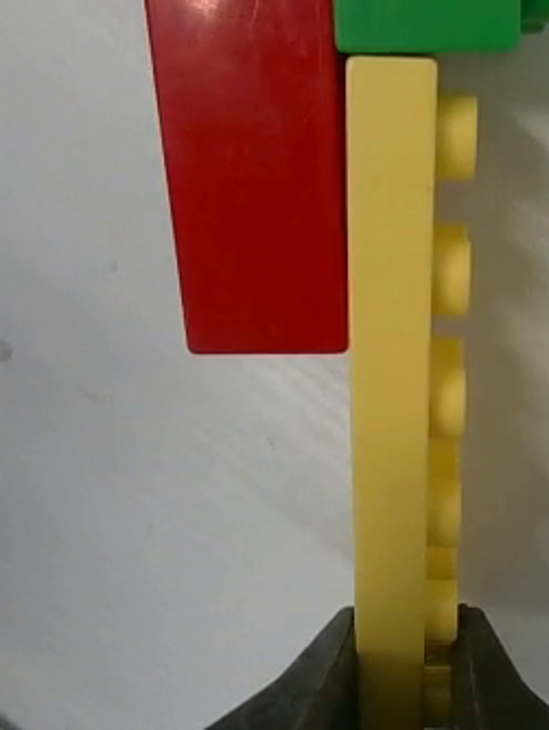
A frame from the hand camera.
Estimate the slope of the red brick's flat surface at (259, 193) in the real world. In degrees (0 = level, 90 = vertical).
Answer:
16°
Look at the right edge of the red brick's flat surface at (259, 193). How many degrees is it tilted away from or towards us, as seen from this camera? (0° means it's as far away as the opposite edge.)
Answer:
Towards by 10°
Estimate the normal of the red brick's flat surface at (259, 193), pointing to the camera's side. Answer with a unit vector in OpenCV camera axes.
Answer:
[-0.16, 0.27, -0.95]
